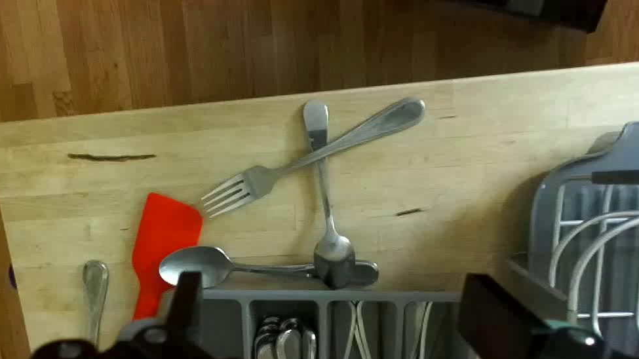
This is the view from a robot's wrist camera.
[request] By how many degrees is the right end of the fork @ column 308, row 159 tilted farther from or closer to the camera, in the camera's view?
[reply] closer by 1 deg
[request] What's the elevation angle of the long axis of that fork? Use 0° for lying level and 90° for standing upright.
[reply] 0 deg
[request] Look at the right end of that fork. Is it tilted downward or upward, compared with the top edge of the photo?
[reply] up
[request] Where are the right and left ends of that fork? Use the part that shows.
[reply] column 424, row 105 and column 202, row 207
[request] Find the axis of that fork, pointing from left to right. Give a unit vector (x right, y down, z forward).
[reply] [0.91, -0.41, -0.02]
